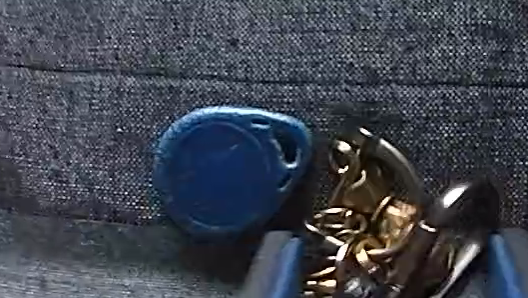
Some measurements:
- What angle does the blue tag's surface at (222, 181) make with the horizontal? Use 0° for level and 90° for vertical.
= 6°
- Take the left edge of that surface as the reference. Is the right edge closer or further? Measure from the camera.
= closer
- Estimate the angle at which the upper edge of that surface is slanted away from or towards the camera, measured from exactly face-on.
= away from the camera by 1°
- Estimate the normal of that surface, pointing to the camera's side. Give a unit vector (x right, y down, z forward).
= x=-0.18, y=-0.08, z=-0.98
